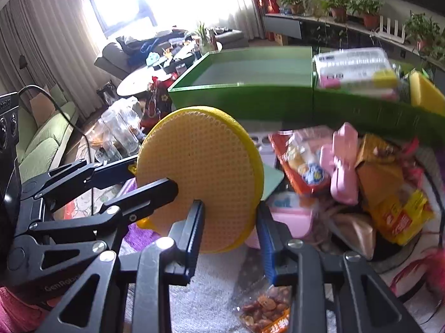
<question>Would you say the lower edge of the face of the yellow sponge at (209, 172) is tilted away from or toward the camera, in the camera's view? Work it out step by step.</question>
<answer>Normal (right, down, forward): x=-0.39, y=0.10, z=-0.92
Result: Away</answer>
